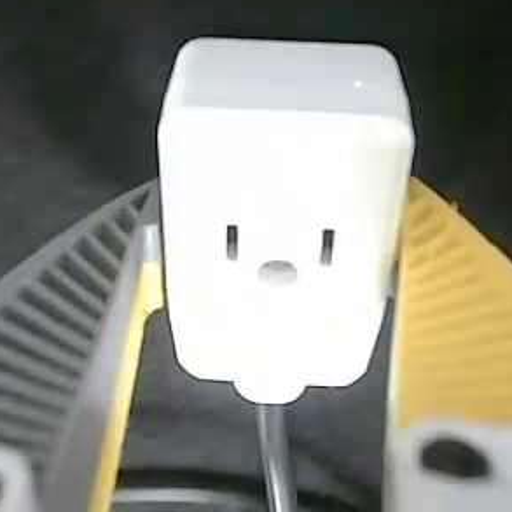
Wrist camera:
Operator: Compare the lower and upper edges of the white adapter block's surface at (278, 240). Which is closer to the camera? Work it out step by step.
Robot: Normal (right, down, forward): x=-0.03, y=0.70, z=-0.71
Result: Upper
